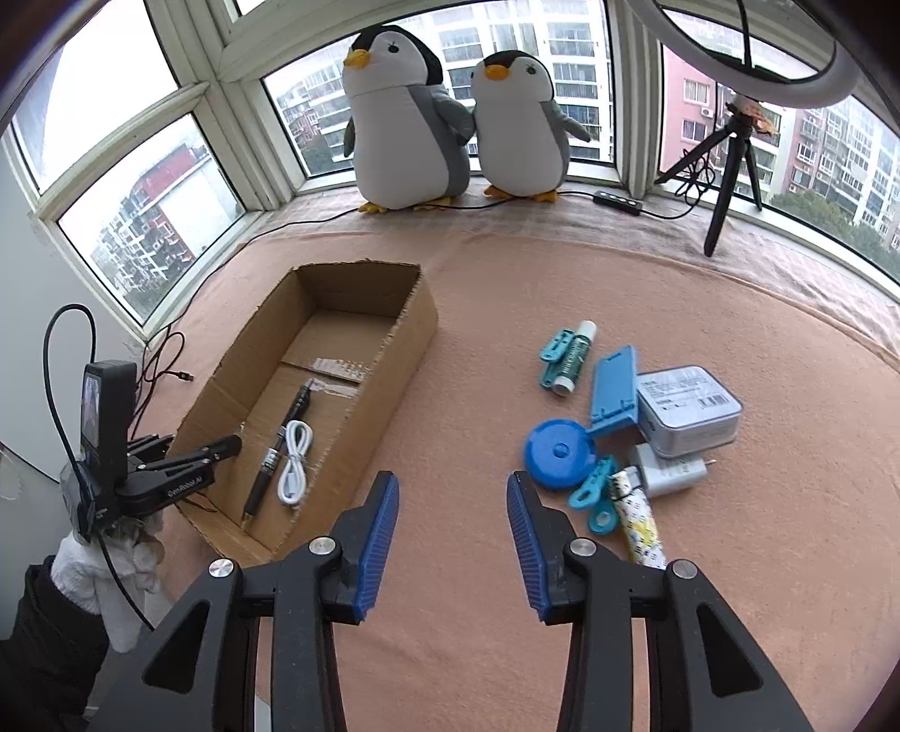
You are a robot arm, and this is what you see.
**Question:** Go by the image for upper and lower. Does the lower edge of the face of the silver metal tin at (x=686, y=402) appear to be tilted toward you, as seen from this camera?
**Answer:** yes

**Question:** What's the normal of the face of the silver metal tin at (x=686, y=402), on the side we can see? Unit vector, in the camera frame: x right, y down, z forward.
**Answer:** x=-0.21, y=-0.88, z=-0.42

